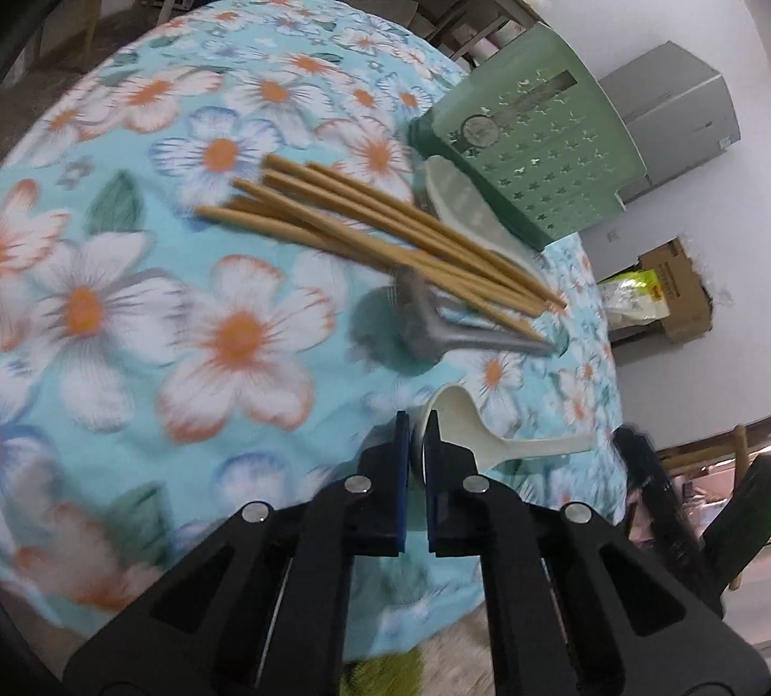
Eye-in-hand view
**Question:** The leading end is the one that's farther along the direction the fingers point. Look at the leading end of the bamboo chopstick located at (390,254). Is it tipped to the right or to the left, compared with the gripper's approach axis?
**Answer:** Right

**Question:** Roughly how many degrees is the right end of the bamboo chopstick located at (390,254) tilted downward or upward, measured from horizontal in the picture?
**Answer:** 27° down

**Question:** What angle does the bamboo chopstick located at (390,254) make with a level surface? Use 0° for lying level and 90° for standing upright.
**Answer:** 1°

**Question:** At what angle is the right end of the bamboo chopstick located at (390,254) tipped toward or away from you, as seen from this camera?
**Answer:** 35° away

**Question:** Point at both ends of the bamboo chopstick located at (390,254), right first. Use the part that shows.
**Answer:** (542,340) and (233,181)

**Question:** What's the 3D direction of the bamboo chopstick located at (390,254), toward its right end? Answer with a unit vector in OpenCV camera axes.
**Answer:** [0.81, 0.27, 0.52]

